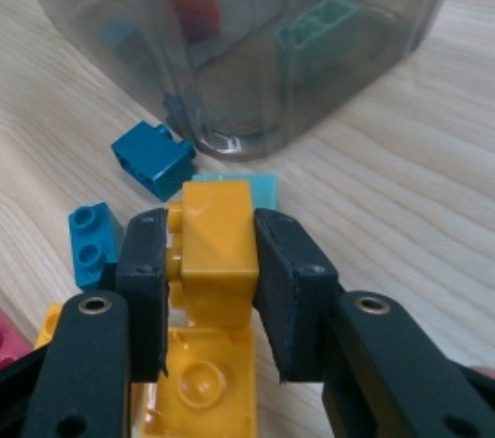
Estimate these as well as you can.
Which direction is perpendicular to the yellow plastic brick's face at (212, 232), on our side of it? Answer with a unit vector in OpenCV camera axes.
(0.07, -0.59, -0.81)
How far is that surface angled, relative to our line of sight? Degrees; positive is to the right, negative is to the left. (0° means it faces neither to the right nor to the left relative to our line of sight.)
0
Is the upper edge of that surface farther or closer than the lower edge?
farther
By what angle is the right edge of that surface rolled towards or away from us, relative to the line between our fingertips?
towards us by 5 deg
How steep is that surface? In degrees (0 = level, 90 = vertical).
10 deg
